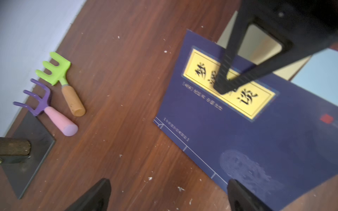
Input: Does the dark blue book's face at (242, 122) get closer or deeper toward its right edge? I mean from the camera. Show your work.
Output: Normal (right, down, forward): x=-0.65, y=0.21, z=-0.73
Result: closer
